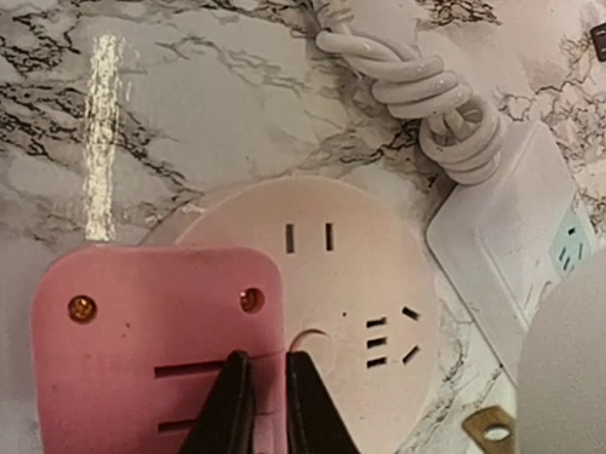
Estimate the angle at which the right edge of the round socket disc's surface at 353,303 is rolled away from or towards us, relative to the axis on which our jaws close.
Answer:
29° away from us
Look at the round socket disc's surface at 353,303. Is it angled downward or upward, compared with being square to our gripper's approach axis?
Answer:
upward
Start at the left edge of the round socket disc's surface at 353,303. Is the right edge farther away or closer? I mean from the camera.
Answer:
farther away
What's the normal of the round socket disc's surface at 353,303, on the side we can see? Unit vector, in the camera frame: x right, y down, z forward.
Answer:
[0.53, -0.01, -0.85]
